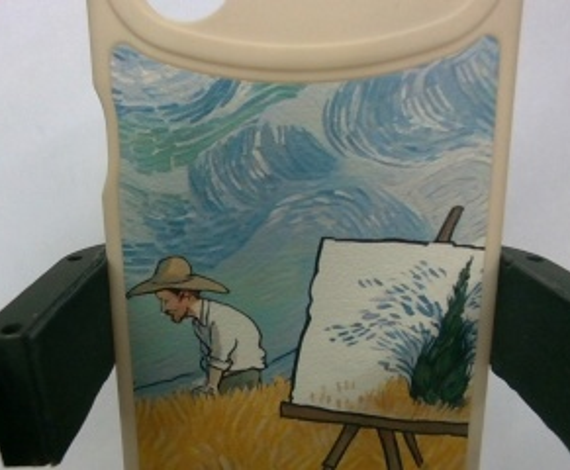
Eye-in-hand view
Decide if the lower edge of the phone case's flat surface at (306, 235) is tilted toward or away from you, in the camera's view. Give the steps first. Normal (right, down, forward): x=0.04, y=0.18, z=-0.98
Result: Away.
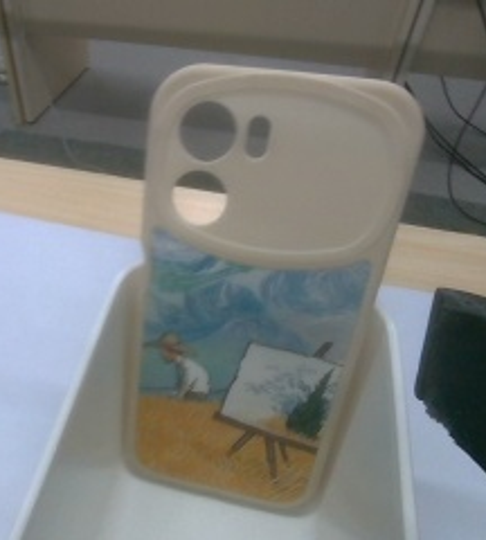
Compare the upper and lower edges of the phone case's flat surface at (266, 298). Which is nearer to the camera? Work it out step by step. Normal (right, down, forward): x=-0.06, y=0.37, z=-0.93
Result: Upper.
